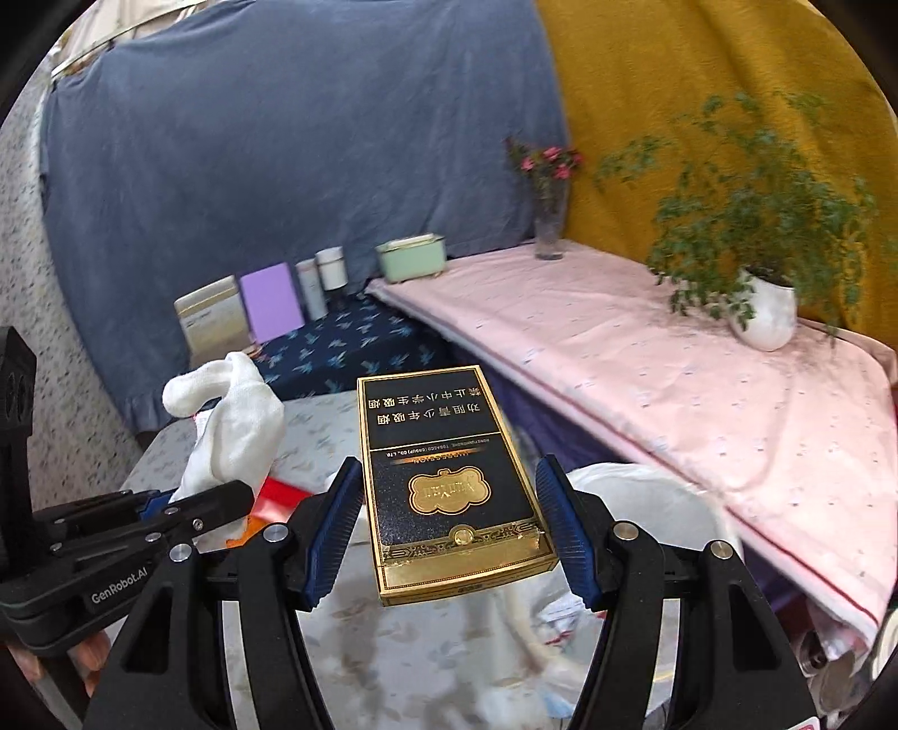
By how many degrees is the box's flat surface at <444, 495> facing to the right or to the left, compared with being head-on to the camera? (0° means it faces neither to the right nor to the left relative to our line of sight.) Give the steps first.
Normal (right, down, forward): x=0.02, y=-0.73, z=-0.68
Result: 1 degree to the right.
